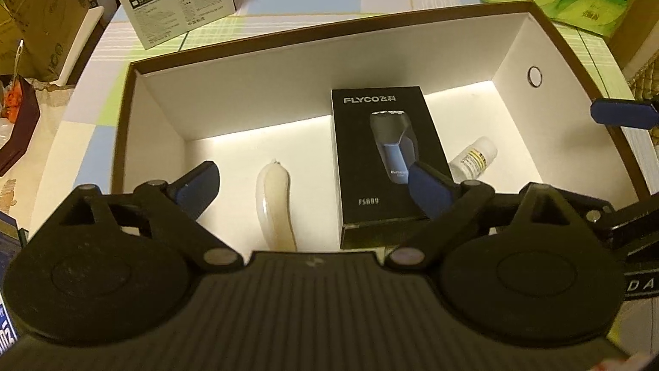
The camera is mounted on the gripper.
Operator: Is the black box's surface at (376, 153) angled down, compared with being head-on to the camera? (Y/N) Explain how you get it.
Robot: Normal (right, down, forward): [0.01, -0.52, -0.85]
Result: N
